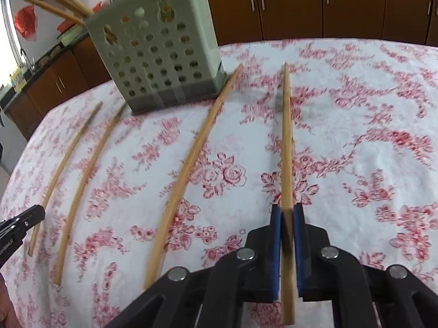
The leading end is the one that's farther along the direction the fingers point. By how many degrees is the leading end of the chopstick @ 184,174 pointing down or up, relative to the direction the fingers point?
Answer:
up by 36°
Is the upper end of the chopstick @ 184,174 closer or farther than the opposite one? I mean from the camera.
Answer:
farther
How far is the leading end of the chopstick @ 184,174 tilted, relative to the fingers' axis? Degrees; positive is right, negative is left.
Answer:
7
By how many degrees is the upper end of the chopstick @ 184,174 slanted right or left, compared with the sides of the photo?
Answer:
right by 22°
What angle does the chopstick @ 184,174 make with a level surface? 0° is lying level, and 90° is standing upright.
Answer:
0°
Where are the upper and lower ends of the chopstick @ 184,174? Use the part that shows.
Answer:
240,64 and 147,290
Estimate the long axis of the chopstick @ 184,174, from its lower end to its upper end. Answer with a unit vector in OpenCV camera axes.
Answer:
(0.28, -0.79, 0.54)
